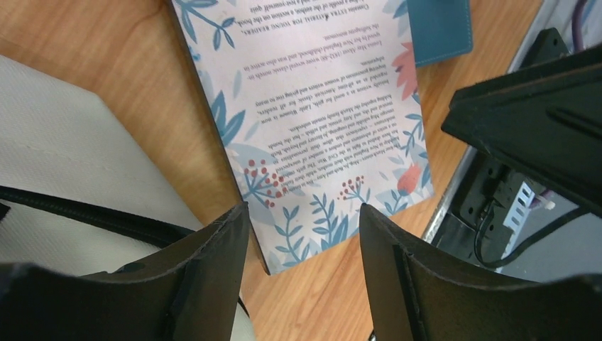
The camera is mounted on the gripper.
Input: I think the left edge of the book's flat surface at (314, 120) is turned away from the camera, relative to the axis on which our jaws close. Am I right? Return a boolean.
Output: false
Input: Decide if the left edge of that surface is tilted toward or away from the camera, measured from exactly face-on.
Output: toward the camera
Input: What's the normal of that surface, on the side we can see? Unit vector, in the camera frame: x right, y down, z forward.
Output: [0.39, 0.17, -0.90]
